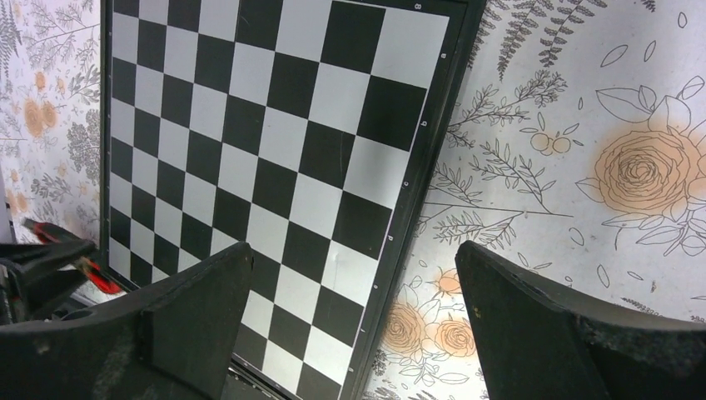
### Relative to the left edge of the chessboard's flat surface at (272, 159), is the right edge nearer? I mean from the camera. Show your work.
Normal (right, down, forward): x=-0.46, y=0.18, z=-0.87
Result: yes

